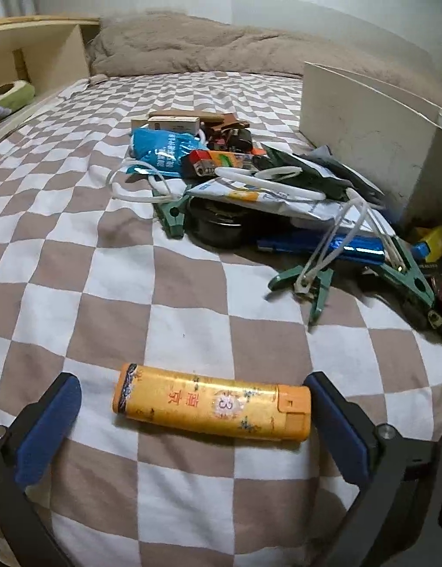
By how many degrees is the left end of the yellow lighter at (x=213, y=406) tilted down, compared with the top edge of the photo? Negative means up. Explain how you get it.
Ends: left (x=115, y=385); right (x=311, y=418)
Result: -9
